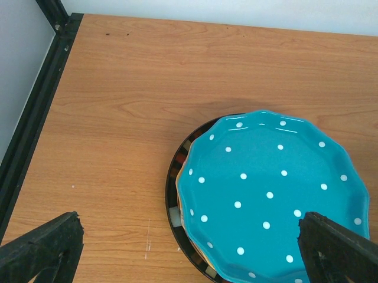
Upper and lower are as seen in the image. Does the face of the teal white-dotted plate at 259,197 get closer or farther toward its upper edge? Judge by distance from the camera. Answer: farther
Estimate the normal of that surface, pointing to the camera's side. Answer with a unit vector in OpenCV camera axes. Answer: [-0.03, -0.42, -0.91]
